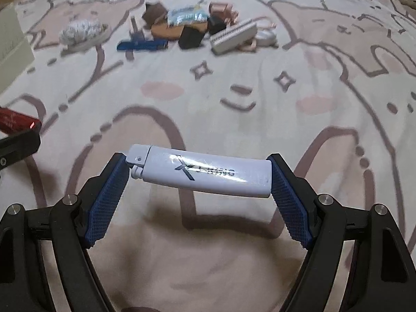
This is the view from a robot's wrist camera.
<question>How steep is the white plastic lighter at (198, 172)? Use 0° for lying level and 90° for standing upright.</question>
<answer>3°</answer>
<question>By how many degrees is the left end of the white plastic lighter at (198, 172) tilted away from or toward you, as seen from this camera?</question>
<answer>5° away from me</answer>
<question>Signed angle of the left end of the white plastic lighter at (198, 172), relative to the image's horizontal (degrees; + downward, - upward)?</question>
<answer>-10</answer>
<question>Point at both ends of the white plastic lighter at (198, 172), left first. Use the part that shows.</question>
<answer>(126, 156) and (272, 182)</answer>
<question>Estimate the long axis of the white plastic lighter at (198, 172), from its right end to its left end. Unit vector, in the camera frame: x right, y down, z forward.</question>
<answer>(-0.99, -0.16, 0.05)</answer>
